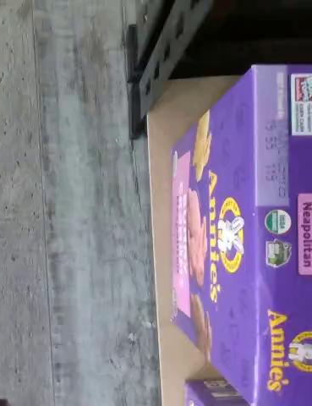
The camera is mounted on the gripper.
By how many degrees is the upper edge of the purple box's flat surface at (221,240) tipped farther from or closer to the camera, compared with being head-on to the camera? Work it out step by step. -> Normal (right, down, forward): (-0.99, -0.01, -0.16)
Result: 0 degrees.
